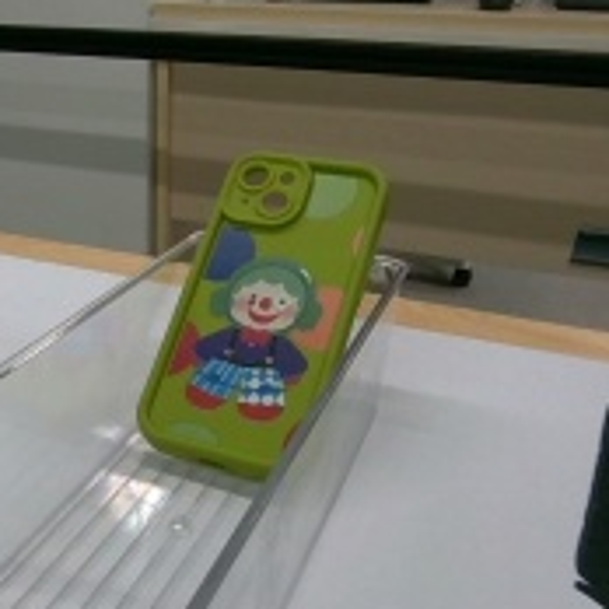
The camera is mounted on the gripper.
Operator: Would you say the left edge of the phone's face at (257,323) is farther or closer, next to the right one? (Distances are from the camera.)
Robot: farther
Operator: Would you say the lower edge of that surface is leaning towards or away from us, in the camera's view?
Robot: towards
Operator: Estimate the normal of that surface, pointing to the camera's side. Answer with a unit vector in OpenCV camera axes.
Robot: (-0.12, -0.51, -0.85)
